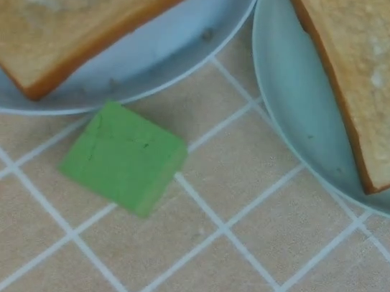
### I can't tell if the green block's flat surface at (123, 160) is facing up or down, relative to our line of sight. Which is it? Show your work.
Normal (right, down, forward): [-0.05, -0.20, -0.98]
Result: up

